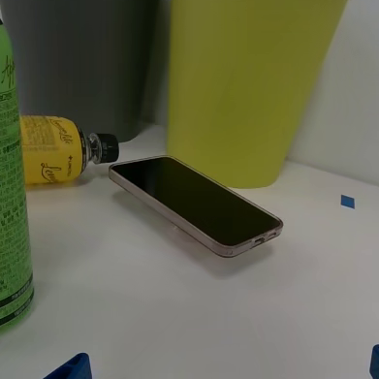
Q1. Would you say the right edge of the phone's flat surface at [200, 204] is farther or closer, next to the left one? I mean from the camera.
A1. Farther.

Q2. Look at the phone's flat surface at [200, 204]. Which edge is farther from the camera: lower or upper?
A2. The upper edge.

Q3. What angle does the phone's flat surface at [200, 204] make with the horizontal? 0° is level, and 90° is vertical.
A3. 1 deg.

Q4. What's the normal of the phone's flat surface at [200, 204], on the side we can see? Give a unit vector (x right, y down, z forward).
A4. (0.14, -0.89, -0.43)

